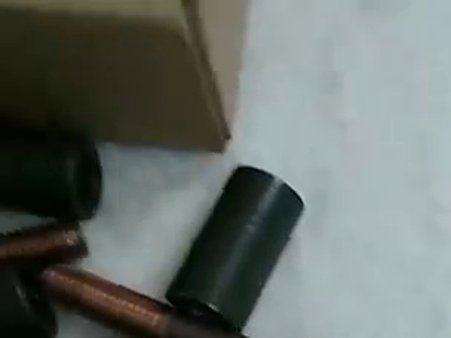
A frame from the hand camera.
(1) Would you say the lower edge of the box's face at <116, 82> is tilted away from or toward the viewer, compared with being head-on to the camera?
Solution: Away
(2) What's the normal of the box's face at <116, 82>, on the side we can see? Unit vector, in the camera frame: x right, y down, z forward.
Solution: x=-0.05, y=0.89, z=-0.45
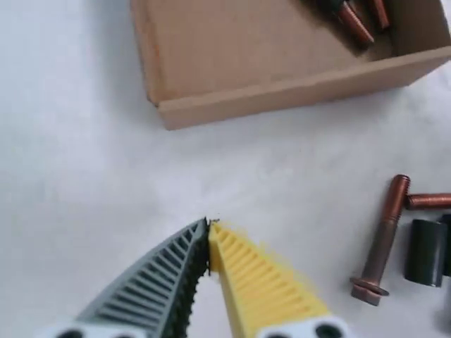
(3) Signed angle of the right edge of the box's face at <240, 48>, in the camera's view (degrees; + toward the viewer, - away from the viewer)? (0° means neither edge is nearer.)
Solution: -7
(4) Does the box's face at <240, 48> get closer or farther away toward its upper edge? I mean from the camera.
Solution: Farther away
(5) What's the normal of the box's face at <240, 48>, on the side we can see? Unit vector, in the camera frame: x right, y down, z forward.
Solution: x=0.06, y=-0.18, z=-0.98
